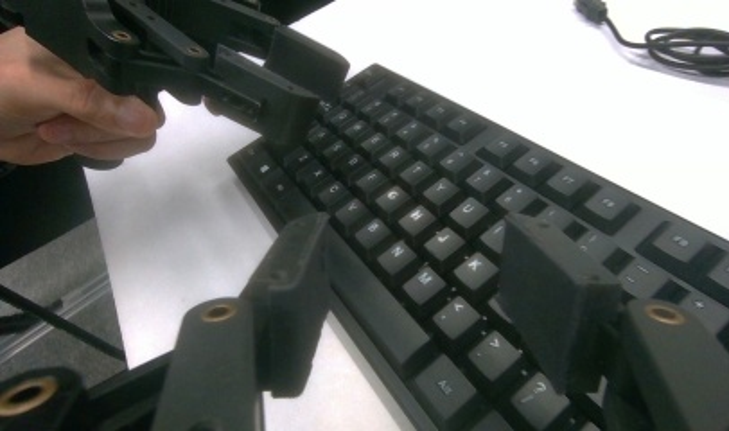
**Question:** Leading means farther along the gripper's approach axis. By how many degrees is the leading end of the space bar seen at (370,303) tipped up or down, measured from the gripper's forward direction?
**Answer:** Up by 21 deg.

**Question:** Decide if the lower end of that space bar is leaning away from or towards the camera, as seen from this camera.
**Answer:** Towards.

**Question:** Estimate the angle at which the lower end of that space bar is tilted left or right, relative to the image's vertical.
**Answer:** Right by 37 deg.

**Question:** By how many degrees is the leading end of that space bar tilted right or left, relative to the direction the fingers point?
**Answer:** Left by 34 deg.

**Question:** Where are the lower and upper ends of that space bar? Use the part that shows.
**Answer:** (418,367) and (324,242)

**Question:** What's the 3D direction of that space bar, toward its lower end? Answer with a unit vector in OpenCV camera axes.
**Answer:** [0.50, 0.54, -0.68]

